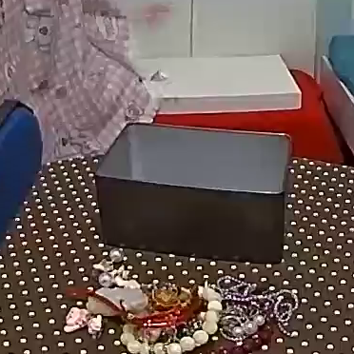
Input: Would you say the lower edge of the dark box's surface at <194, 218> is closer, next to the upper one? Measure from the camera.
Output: no
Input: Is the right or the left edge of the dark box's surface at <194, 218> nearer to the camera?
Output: right
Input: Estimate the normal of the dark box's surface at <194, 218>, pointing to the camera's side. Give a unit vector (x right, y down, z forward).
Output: (-0.25, 0.51, -0.82)
